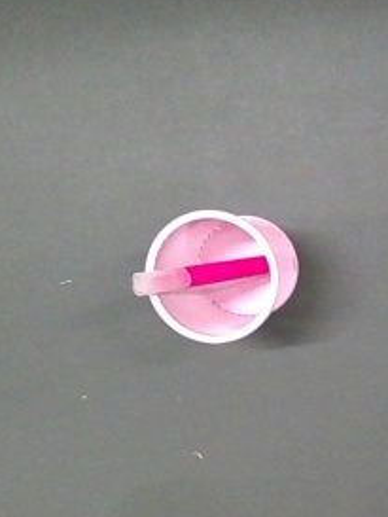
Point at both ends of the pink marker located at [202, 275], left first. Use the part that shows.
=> [132, 287] and [268, 263]
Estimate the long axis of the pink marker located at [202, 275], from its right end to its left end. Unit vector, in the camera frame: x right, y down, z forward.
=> (-0.80, 0.14, -0.58)
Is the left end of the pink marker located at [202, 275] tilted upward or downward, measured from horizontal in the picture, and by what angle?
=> 10° down.
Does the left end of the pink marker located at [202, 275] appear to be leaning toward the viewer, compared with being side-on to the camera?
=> Yes.
